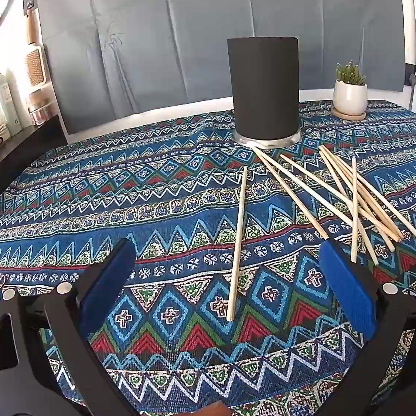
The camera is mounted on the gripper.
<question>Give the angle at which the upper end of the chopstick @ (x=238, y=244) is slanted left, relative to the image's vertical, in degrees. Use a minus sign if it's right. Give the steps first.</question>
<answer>Ends: upper (x=244, y=166); lower (x=230, y=321)
Result: -5</answer>
